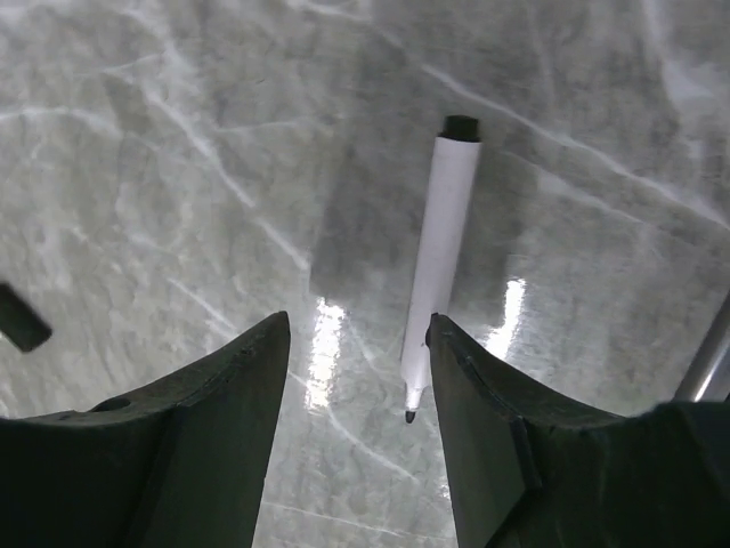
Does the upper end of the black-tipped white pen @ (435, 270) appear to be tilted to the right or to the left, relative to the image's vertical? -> right
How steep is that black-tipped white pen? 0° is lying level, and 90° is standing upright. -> 2°
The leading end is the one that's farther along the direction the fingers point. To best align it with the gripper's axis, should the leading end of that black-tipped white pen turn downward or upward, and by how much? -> turn it 63° down
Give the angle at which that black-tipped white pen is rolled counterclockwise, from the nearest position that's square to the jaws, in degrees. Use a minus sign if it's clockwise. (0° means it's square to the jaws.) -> -9
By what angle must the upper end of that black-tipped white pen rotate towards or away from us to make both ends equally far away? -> turn it 24° away from us
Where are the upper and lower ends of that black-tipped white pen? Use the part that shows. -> (467, 116) and (403, 421)
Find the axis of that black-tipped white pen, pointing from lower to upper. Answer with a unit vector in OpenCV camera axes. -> [0.13, -0.91, -0.40]
